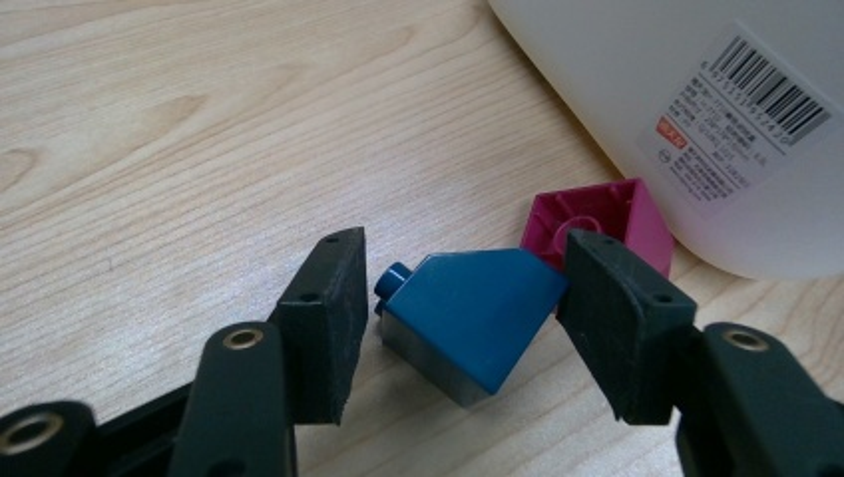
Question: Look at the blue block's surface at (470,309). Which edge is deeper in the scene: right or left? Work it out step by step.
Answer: Normal (right, down, forward): [0.13, -0.53, -0.84]
Result: right

